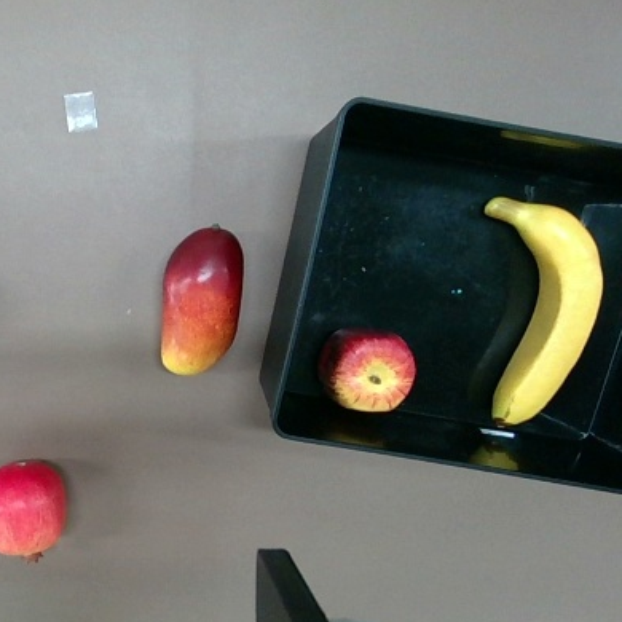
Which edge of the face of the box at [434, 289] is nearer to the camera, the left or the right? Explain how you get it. Normal (right, down, forward): x=0.29, y=0.16, z=-0.94
Result: Left
